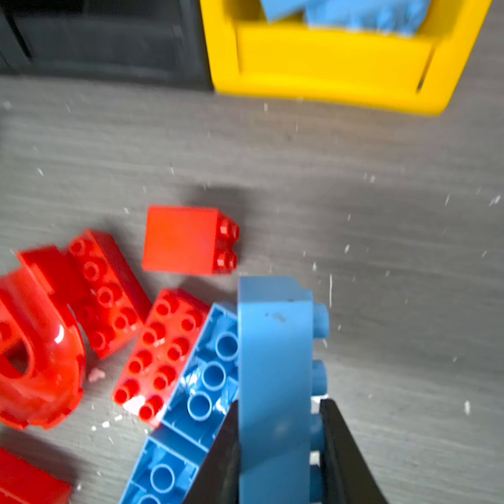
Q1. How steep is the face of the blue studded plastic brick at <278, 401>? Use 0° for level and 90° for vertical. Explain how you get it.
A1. Normal (right, down, forward): [-0.01, 0.11, -0.99]
Up: [-0.24, -0.08, -0.97]
Result: 17°

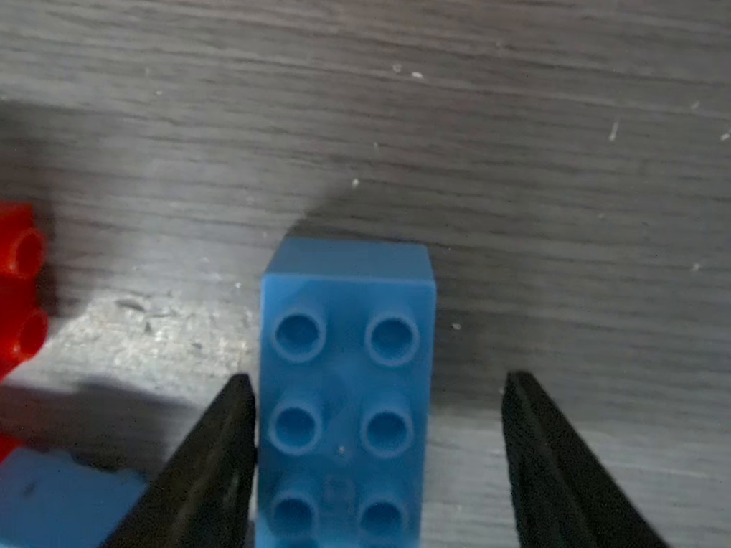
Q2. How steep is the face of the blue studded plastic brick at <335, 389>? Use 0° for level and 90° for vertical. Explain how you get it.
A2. Normal (right, down, forward): [-0.02, 0.30, -0.95]
Up: [-0.06, 0.38, -0.92]
Result: 5°

